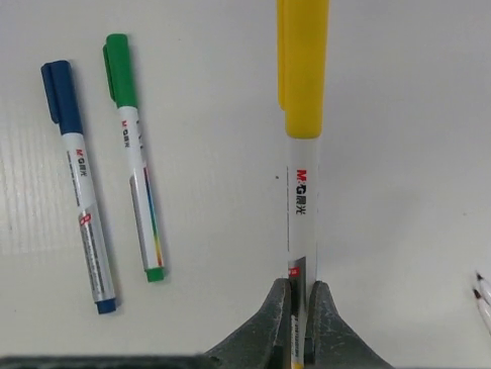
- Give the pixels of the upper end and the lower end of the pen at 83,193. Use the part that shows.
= 55,61 and 109,312
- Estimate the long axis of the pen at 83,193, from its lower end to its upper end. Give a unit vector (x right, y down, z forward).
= [-0.19, -0.97, 0.17]
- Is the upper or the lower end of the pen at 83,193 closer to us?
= lower
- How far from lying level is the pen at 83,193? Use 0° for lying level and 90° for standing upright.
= 1 deg
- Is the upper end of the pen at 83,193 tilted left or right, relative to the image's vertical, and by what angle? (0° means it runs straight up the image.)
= left by 12 deg
